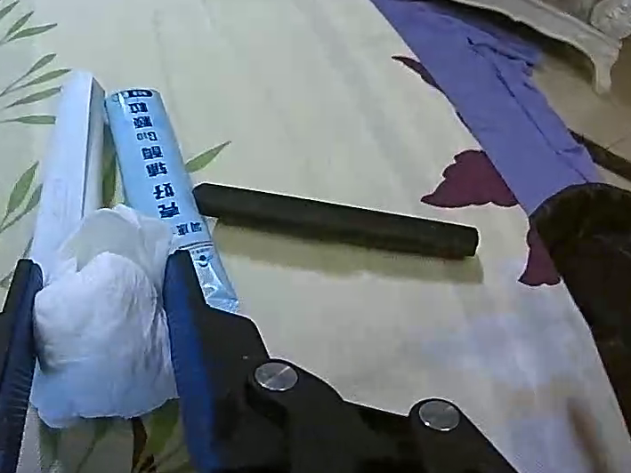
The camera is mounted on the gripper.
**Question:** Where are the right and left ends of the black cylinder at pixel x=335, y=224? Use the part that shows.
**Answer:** x=478, y=246 and x=191, y=199

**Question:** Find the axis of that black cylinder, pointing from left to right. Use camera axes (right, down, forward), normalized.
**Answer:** (0.96, 0.17, 0.21)

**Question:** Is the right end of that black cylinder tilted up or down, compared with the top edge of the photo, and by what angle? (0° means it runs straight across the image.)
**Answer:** 9° down

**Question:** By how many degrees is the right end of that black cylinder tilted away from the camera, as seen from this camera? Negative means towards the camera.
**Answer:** 15

